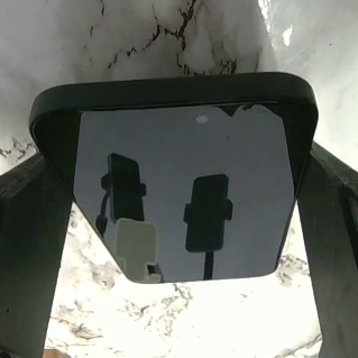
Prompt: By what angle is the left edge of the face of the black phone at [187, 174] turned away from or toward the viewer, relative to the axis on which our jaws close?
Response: Toward the viewer by 2 degrees

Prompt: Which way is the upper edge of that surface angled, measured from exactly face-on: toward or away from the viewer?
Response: Toward the viewer

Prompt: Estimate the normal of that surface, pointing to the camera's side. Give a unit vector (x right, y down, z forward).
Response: x=0.00, y=0.85, z=-0.52

